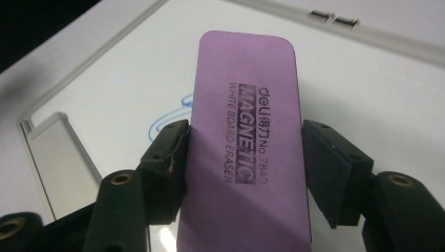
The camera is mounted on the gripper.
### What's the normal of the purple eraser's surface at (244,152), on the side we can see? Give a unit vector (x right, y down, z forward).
(0.01, -0.37, -0.93)

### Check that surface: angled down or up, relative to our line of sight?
Up.

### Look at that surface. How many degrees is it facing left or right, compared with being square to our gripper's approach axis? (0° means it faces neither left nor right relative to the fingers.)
0 degrees.

